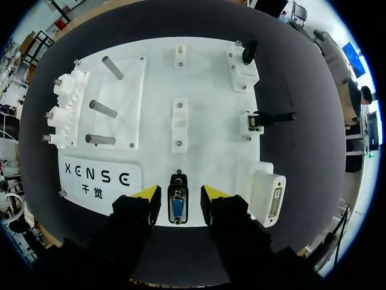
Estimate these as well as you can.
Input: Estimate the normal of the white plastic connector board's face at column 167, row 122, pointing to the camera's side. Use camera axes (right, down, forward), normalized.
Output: x=0.10, y=-0.01, z=-0.99
